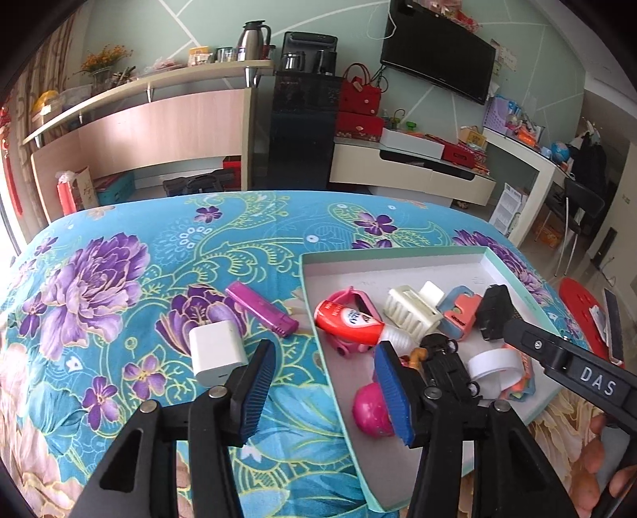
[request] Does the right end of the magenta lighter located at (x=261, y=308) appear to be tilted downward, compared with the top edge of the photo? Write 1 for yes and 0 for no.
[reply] 1
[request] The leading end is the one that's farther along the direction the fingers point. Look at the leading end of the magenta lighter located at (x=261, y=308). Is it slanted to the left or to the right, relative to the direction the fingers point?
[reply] To the left.
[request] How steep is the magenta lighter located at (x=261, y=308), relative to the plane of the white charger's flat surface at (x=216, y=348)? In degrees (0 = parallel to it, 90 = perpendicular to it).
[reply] 0°.
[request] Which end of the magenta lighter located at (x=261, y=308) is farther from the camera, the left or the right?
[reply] The left end.
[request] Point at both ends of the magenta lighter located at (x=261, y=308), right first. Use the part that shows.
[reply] (x=293, y=333) and (x=230, y=283)
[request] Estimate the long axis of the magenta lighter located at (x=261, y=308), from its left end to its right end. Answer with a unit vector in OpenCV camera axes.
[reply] x=0.77, y=0.43, z=-0.46
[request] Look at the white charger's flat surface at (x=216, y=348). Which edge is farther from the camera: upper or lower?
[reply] The upper edge.
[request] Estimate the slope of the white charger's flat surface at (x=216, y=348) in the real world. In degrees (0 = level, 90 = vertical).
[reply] 4°.
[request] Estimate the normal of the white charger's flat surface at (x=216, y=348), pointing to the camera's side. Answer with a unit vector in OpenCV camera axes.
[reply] x=0.09, y=-0.80, z=-0.59
